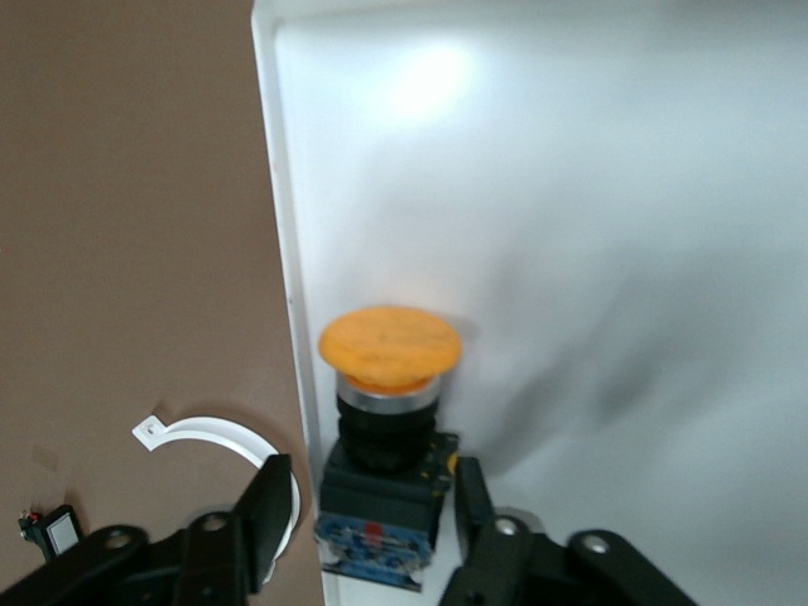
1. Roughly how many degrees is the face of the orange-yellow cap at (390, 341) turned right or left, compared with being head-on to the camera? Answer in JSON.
{"direction": "left", "degrees": 3}
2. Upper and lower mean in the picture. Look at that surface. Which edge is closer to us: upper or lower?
The lower edge.
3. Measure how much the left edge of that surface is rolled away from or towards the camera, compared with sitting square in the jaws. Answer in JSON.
{"direction": "away", "degrees": 1}
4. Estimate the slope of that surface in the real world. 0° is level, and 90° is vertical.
58 degrees.
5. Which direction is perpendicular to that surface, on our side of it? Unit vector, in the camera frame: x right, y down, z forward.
x=-0.02, y=-0.63, z=-0.78
